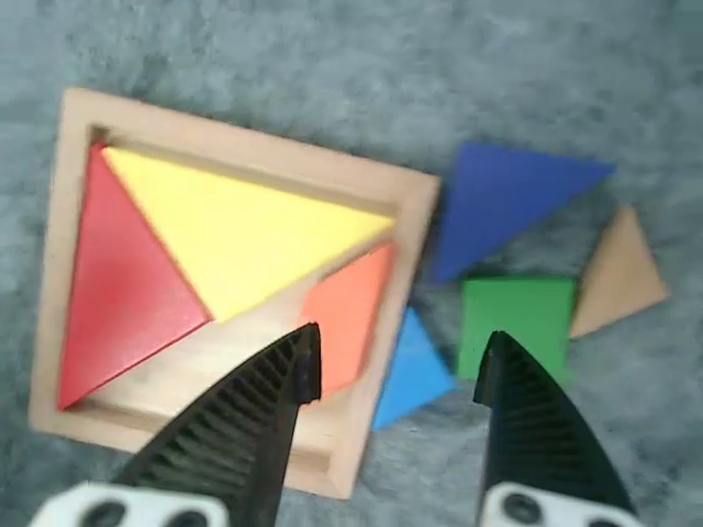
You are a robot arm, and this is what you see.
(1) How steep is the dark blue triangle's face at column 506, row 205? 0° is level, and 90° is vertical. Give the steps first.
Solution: Normal (right, down, forward): [-0.05, 0.20, -0.98]
Up: [-0.08, 0.22, -0.97]
Result: 2°.
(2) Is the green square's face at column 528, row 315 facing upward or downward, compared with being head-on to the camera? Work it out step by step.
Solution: Normal (right, down, forward): [-0.11, 0.24, -0.96]
Result: Downward.
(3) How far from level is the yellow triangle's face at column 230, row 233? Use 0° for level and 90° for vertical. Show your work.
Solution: Normal (right, down, forward): [-0.08, 0.19, -0.98]
Up: [-0.08, 0.22, -0.97]
Result: 2°.
